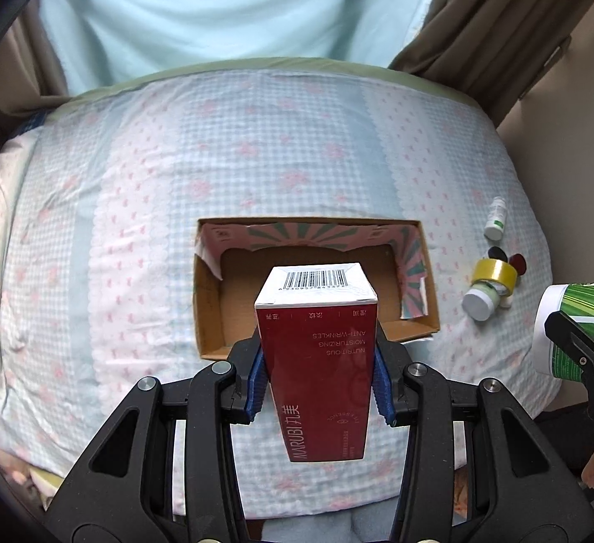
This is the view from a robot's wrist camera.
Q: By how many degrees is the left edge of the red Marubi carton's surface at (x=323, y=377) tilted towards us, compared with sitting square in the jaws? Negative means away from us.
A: -1
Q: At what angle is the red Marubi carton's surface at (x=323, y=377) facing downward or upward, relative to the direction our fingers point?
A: 0°
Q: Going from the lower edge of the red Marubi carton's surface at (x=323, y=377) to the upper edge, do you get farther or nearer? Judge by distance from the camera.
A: nearer
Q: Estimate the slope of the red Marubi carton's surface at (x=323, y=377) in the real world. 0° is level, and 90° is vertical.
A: 33°
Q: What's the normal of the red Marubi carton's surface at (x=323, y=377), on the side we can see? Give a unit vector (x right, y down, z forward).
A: (-0.10, 0.33, -0.94)
